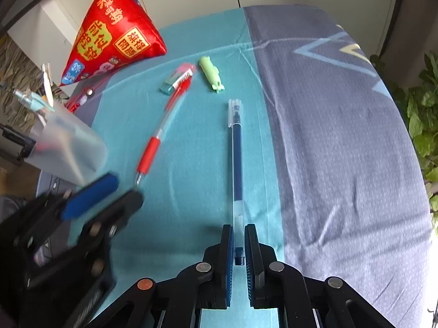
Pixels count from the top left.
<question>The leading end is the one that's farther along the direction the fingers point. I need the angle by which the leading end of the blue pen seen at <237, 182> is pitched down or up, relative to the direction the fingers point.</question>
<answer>up by 55 degrees</answer>
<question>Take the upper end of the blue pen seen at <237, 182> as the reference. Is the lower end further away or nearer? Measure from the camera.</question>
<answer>nearer</answer>
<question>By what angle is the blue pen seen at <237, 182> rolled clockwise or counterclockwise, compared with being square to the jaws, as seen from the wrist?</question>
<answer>counterclockwise by 2 degrees</answer>
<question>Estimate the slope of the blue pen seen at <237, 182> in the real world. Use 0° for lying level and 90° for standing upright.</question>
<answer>1 degree</answer>
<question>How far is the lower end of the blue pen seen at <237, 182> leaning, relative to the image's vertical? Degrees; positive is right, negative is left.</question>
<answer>2</answer>
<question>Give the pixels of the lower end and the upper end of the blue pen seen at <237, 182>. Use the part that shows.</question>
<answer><240, 265> and <235, 99></answer>
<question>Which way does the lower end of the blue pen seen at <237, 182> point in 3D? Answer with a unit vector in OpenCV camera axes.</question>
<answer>x=-0.01, y=0.91, z=-0.42</answer>
